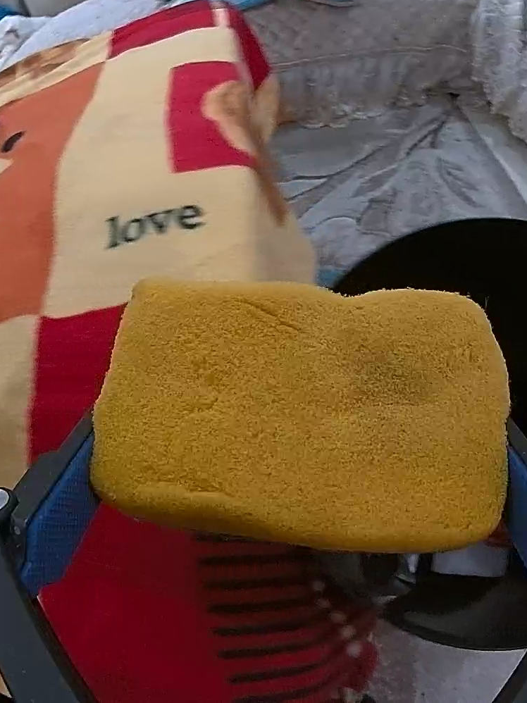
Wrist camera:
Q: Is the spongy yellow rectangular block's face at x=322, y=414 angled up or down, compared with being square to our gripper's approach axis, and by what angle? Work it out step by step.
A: Normal (right, down, forward): [-0.09, -0.36, -0.93]
Fingers: [0.05, -0.39, 0.92]
Result: 45 degrees up.
